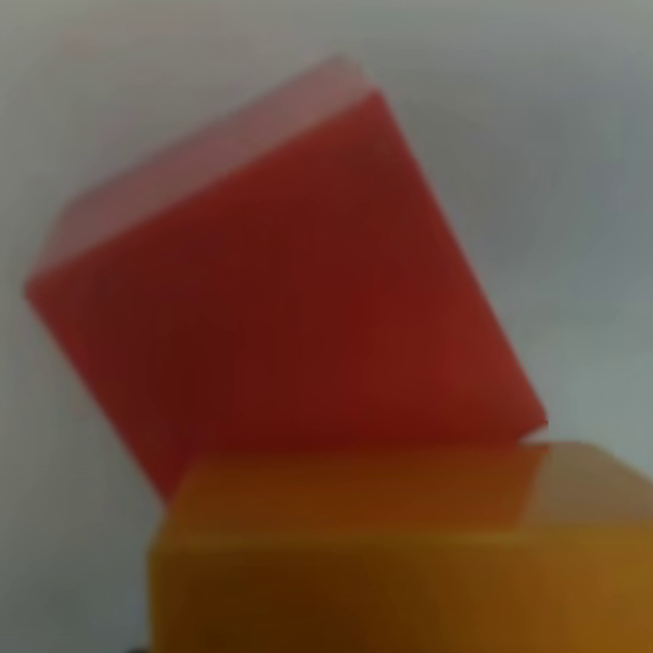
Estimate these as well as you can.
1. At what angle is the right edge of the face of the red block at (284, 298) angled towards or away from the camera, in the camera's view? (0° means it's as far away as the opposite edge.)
away from the camera by 6 degrees
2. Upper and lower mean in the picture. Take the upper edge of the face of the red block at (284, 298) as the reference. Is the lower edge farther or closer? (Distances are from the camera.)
farther
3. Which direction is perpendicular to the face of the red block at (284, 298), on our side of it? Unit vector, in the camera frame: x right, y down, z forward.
[0.12, 0.32, -0.94]
